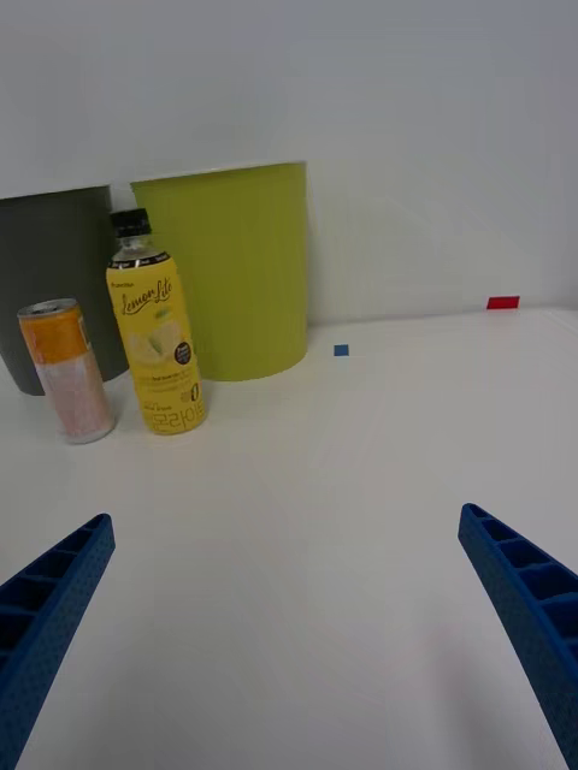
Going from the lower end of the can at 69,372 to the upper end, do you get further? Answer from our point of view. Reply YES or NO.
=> NO
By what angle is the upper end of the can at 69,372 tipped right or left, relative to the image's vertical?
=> left by 19 deg
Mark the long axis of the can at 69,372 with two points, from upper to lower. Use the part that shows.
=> 44,301 and 93,441
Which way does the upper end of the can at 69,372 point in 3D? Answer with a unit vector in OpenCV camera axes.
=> [-0.11, -0.89, -0.43]
